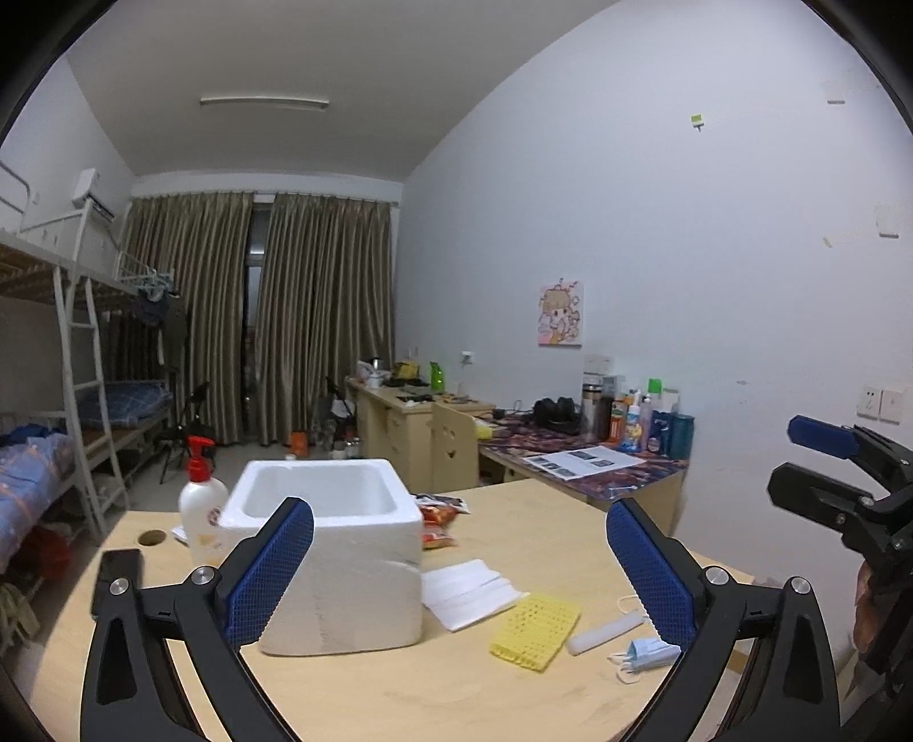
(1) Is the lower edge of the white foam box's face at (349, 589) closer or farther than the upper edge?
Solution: farther
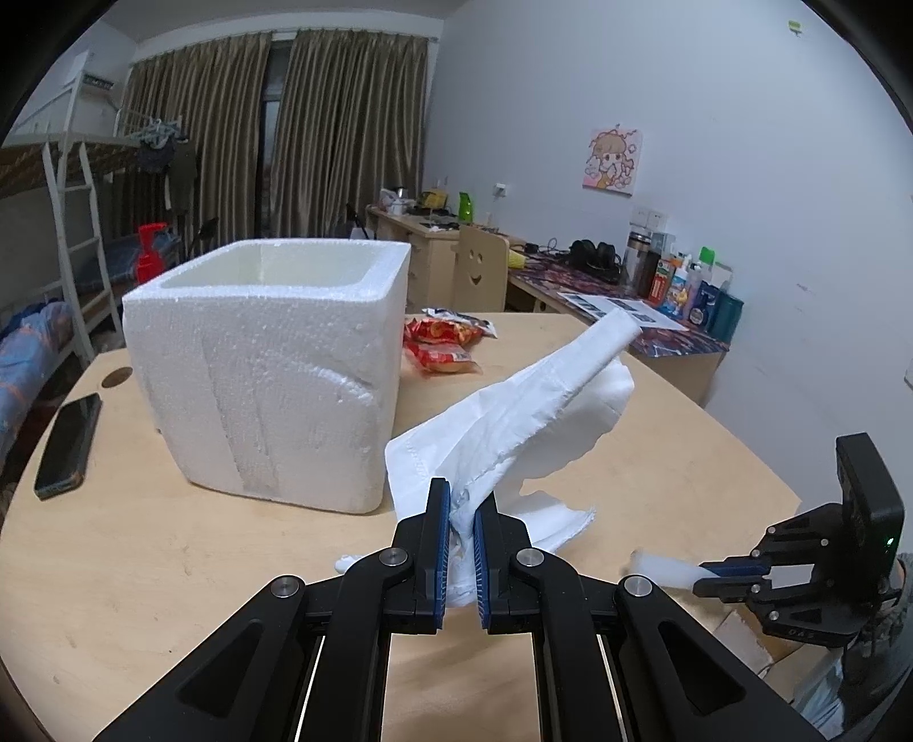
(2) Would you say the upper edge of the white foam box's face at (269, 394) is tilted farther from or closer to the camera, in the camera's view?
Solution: closer
